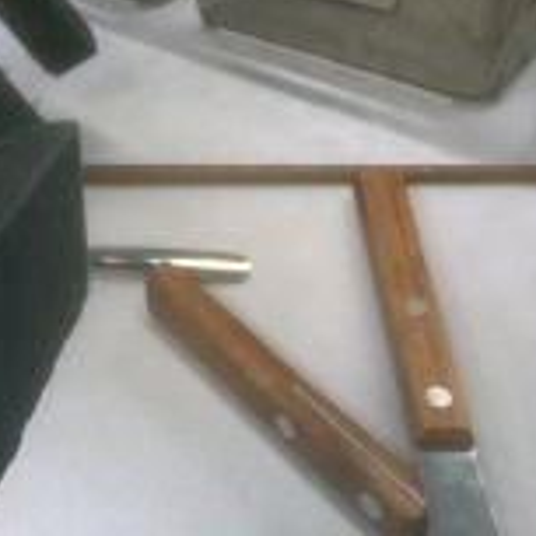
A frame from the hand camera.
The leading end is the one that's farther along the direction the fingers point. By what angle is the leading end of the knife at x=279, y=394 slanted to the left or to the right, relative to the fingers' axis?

42 deg left.

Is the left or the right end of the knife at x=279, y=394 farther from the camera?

Left.

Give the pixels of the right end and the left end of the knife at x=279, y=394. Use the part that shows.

x=426, y=529 and x=146, y=273

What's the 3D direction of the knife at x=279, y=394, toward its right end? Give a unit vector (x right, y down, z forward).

[0.66, 0.50, -0.56]

